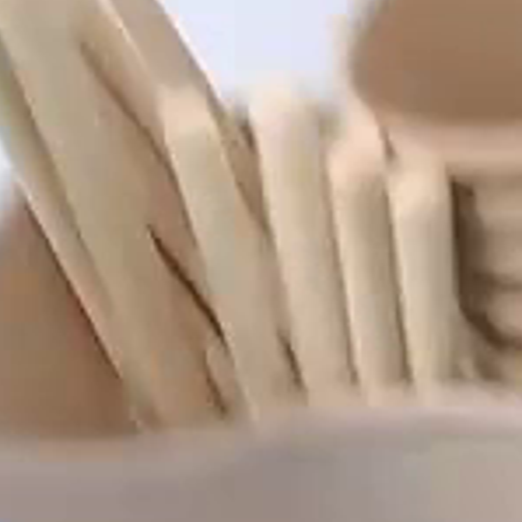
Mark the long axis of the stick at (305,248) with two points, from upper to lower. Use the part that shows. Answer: (280,85) and (330,400)
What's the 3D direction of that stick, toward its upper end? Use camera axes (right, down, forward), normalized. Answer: (-0.11, -0.83, -0.54)
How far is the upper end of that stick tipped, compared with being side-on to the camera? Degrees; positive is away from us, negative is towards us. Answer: -33
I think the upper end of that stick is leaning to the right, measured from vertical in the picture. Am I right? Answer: No.
